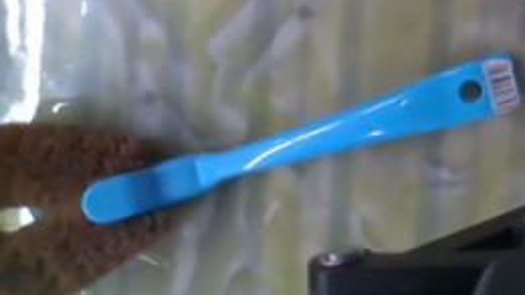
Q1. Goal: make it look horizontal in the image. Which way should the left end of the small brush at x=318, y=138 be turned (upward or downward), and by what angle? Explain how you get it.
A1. Ends: left x=83, y=207; right x=516, y=79
Result: Turn it 16 degrees upward.

